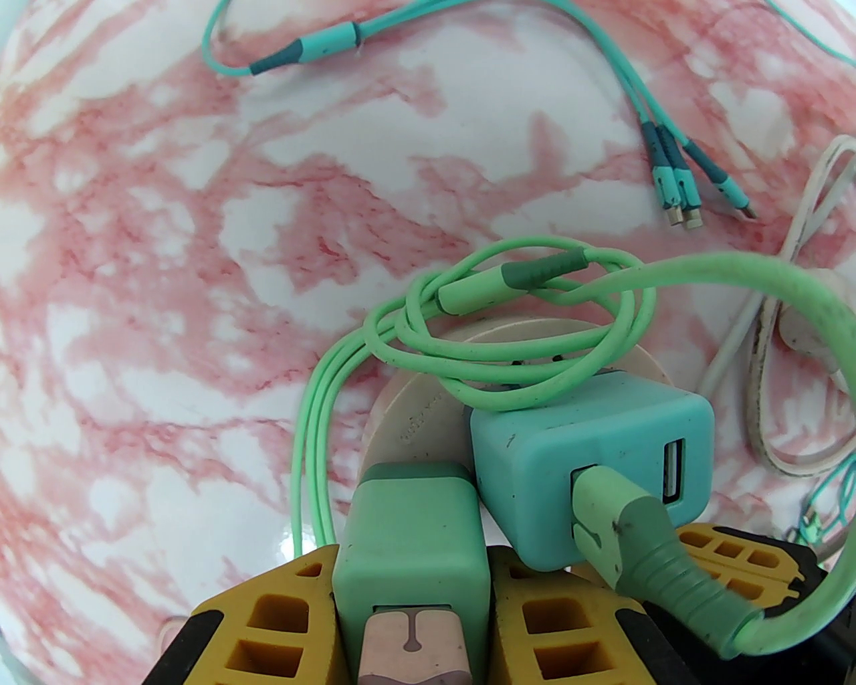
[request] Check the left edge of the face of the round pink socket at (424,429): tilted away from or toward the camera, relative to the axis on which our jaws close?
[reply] Away
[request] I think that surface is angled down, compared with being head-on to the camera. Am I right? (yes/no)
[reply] Yes
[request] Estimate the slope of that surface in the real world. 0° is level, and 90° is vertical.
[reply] 3 degrees
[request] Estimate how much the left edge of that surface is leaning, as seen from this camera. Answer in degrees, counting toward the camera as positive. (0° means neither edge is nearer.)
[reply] -6
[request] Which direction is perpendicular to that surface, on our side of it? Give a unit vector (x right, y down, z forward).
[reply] (-0.09, 0.10, -0.99)
